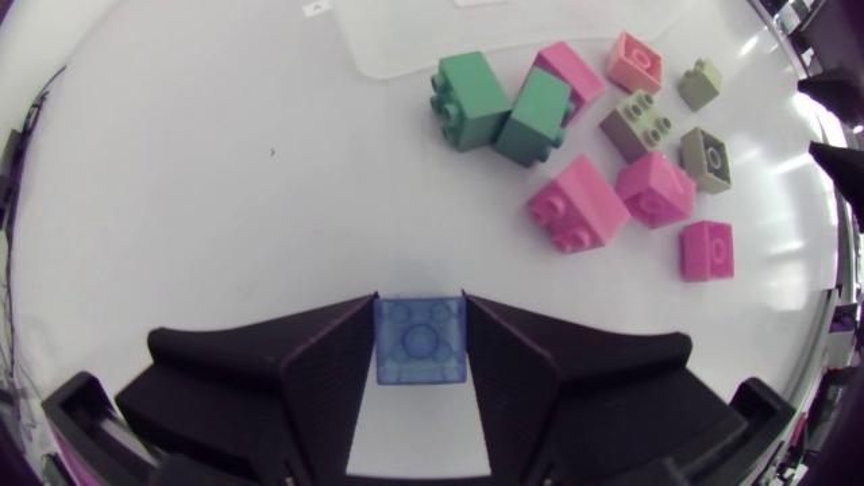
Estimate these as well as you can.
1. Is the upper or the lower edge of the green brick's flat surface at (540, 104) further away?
Upper
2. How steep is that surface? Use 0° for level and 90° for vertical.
0°
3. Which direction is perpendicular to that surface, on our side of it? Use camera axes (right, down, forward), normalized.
[0.04, -0.11, -0.99]
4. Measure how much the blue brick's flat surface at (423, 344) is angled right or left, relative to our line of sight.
0°
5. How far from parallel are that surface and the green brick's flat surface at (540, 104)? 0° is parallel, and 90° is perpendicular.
0°
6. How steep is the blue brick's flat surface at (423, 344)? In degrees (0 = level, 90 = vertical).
1°
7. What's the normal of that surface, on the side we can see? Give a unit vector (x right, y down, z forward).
[0.03, -0.11, -0.99]
